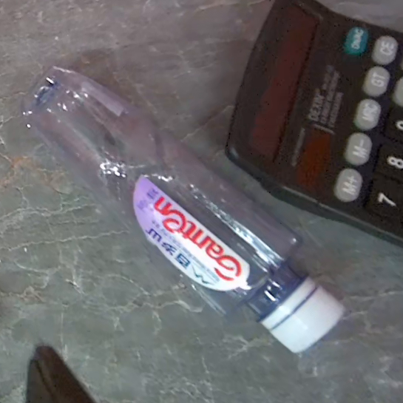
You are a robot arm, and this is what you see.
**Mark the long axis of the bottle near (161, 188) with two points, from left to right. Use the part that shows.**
(38, 80) and (326, 333)

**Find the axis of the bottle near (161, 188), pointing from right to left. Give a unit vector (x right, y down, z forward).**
x=-0.74, y=-0.66, z=0.13

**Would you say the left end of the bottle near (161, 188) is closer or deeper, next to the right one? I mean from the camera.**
deeper

